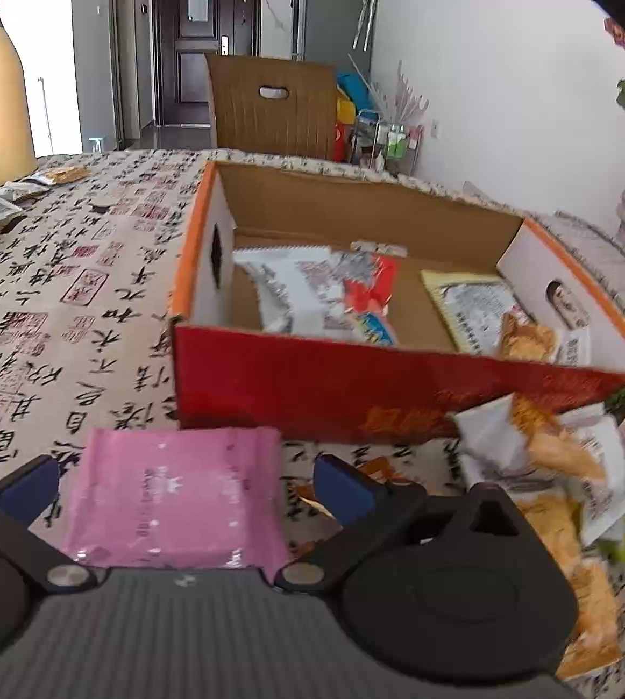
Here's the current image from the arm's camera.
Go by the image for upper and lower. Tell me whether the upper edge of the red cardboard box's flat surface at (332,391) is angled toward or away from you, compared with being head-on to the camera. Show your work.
Normal (right, down, forward): (0.08, 0.71, -0.70)
Result: toward me
